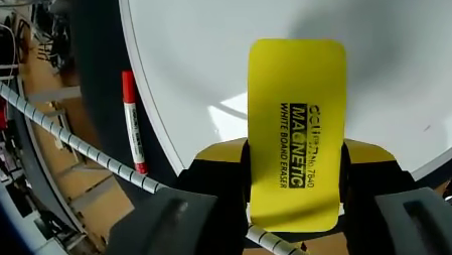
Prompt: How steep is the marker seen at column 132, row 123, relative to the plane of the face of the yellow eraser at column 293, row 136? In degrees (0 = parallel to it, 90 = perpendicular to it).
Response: 10°

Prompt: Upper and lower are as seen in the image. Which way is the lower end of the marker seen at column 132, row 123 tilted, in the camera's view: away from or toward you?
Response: Away

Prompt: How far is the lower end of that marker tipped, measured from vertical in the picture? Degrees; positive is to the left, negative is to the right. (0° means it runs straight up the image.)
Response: -8

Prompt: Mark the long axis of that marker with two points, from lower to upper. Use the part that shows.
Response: column 143, row 174 and column 127, row 71

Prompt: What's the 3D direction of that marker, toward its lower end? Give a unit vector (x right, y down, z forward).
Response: [0.03, 0.94, 0.34]

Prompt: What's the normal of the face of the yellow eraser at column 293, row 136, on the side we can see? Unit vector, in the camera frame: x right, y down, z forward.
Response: [-0.30, 0.16, -0.94]

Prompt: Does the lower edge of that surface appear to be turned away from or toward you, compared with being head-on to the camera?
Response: Away

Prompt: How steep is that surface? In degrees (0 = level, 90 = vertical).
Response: 12°

